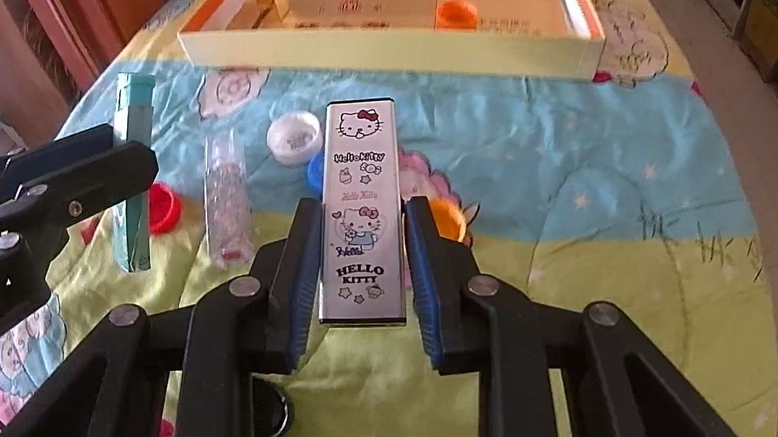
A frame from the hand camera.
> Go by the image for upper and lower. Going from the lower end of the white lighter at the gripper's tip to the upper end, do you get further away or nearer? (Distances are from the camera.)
further away
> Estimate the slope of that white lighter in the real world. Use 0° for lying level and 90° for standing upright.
10 degrees
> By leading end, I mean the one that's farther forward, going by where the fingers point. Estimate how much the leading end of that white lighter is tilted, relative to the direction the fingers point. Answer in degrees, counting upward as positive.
40
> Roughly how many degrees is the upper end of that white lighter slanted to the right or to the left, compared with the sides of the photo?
left by 1 degree
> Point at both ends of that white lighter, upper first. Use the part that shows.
column 360, row 97 and column 362, row 326
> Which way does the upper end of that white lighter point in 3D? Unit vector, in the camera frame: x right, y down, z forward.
(-0.04, -0.94, 0.33)
